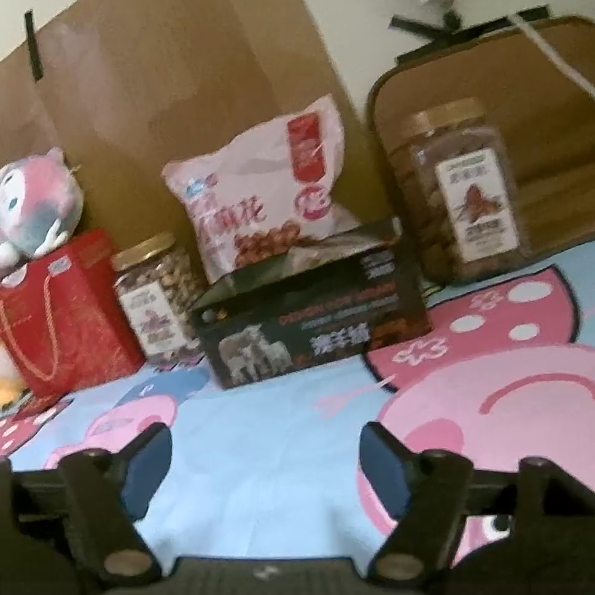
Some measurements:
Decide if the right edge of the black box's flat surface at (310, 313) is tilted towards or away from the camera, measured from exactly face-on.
towards the camera

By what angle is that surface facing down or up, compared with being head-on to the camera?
20° down

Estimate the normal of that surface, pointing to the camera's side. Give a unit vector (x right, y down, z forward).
[-0.17, 0.31, -0.94]

